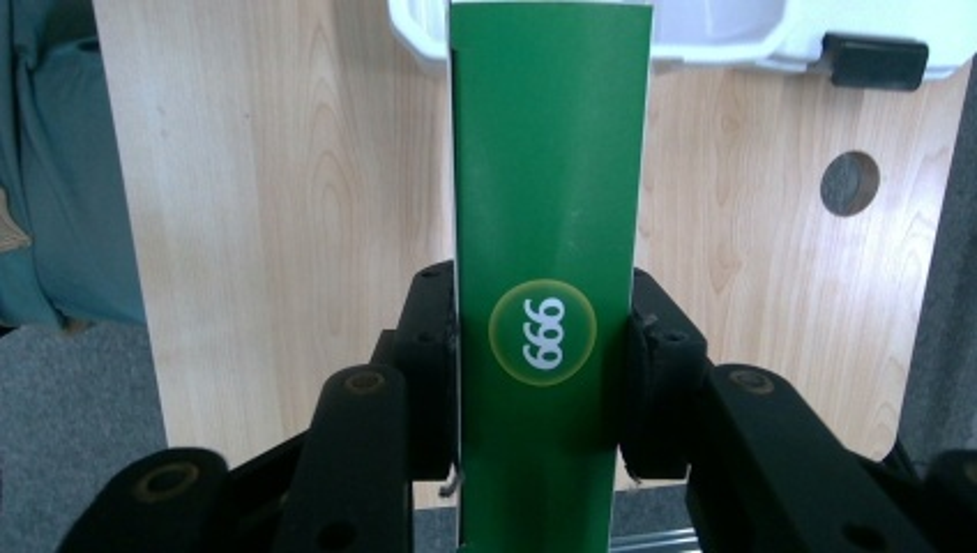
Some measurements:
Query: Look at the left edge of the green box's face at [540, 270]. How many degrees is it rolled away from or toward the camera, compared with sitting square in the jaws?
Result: 0 deg
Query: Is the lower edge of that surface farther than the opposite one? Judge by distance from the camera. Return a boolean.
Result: true
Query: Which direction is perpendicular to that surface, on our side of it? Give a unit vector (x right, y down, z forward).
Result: x=0.00, y=0.23, z=-0.97
